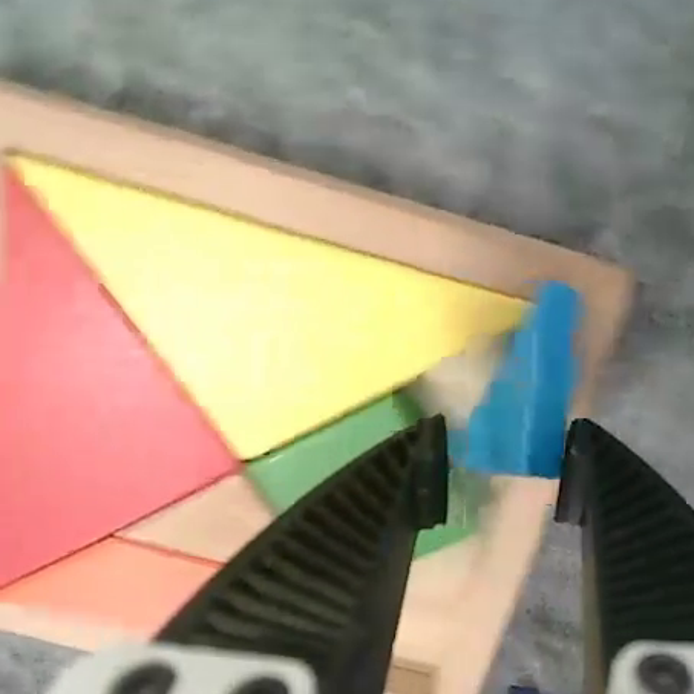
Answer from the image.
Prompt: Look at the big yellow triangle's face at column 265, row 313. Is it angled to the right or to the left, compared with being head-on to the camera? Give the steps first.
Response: Normal (right, down, forward): (-0.20, 0.37, -0.91)
Result: Left

